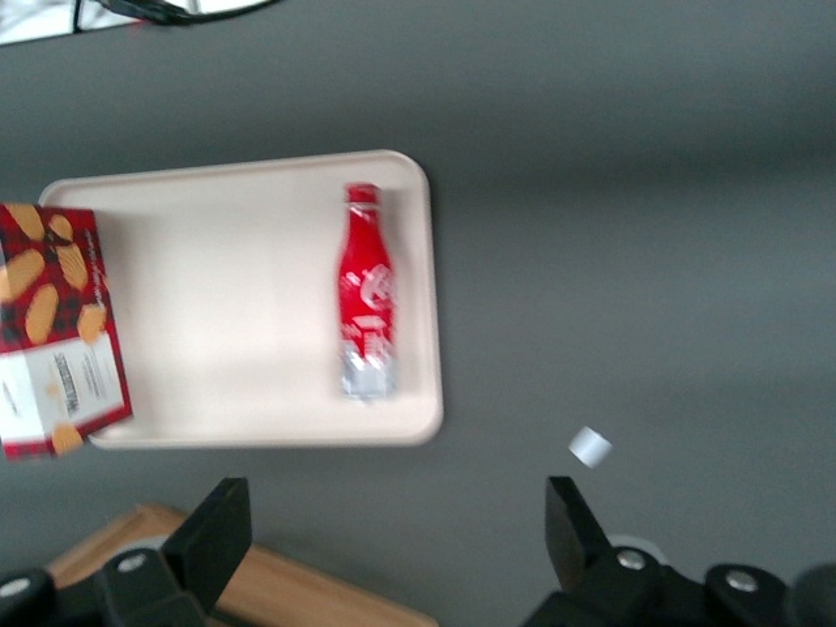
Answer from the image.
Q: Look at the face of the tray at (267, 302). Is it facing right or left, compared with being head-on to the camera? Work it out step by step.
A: Normal (right, down, forward): x=-0.11, y=0.10, z=-0.99
Result: left
